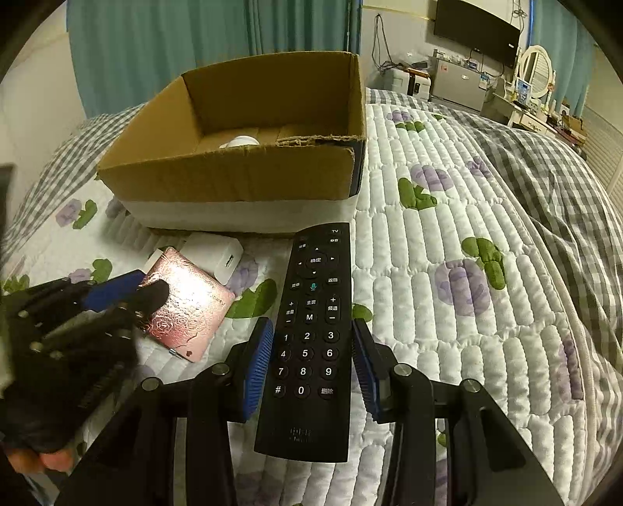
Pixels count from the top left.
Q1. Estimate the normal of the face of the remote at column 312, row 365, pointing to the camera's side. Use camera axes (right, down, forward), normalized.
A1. [-0.22, -0.72, -0.66]

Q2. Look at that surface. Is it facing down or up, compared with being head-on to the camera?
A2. Up

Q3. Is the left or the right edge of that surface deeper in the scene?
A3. Left

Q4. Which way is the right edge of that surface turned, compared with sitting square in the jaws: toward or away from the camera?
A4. Toward

